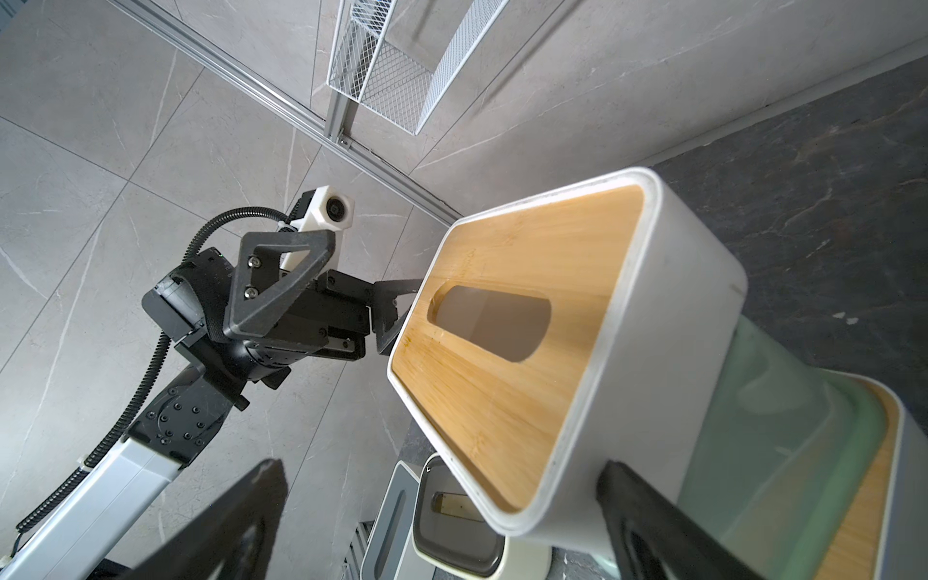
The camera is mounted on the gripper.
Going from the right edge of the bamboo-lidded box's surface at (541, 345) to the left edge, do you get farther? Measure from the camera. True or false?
True.

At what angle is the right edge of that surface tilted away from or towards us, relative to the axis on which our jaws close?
57 degrees towards.

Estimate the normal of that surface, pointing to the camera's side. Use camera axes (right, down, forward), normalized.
x=-0.82, y=-0.39, z=-0.42

